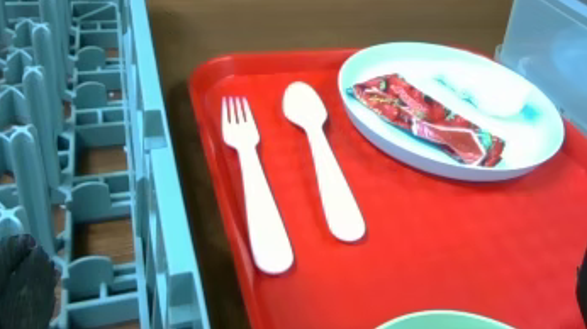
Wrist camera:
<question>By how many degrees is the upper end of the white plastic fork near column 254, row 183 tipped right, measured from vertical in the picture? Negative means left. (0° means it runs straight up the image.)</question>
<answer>-15</answer>
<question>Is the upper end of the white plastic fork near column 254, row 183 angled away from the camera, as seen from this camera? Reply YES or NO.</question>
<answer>YES</answer>
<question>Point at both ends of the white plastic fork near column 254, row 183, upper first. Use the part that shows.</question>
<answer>column 232, row 96 and column 278, row 273</answer>
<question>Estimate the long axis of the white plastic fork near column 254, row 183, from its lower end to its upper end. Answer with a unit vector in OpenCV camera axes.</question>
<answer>(-0.24, -0.65, 0.72)</answer>
